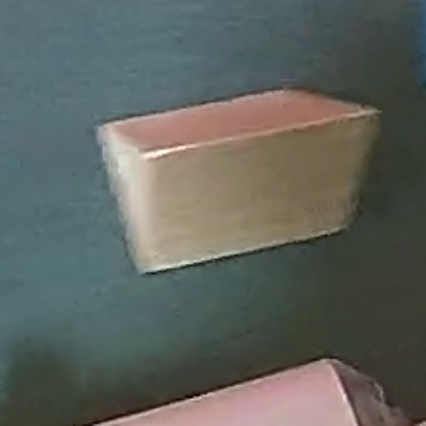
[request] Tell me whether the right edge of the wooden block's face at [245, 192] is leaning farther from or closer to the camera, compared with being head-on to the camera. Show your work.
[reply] Normal (right, down, forward): x=0.29, y=0.65, z=-0.70
Result: Farther from the camera
